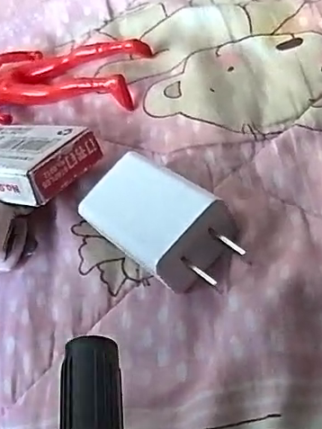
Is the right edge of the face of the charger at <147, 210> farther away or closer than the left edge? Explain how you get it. Normal (right, down, forward): x=-0.36, y=-0.53, z=-0.77
Result: Closer.
